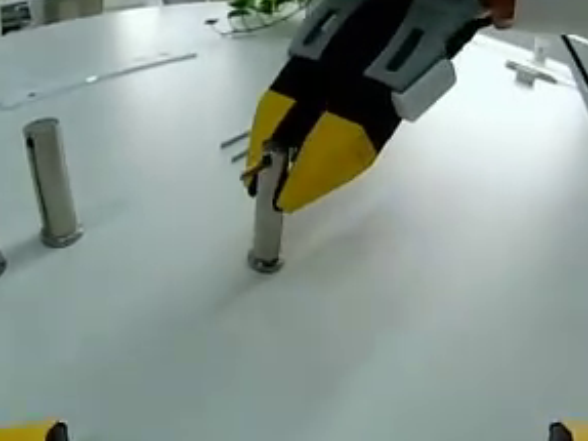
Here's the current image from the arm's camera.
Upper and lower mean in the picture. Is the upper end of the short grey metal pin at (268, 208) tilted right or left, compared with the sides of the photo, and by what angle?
4° right

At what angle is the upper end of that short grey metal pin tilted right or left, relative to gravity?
1° left

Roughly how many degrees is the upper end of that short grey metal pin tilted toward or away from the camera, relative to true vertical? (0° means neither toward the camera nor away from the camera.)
1° away

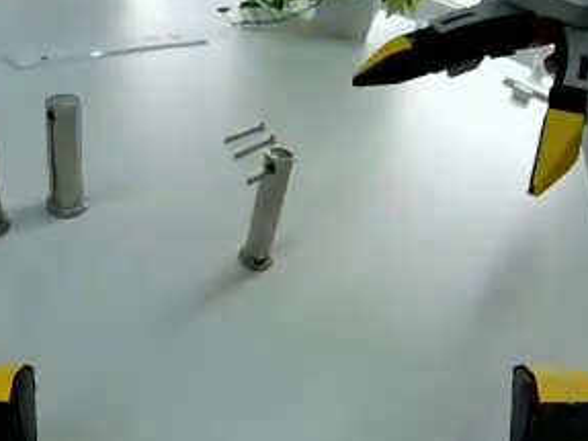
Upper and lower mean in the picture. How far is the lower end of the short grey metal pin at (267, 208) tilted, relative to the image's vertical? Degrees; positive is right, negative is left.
-13

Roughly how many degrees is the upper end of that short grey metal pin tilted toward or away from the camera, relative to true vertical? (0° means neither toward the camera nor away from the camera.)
0°

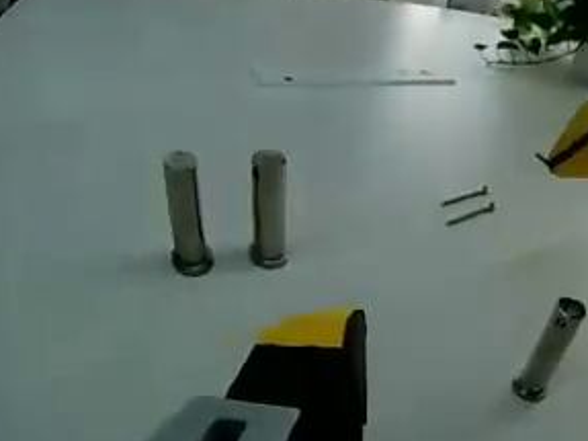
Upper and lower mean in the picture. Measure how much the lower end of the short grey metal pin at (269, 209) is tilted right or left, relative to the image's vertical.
2° left

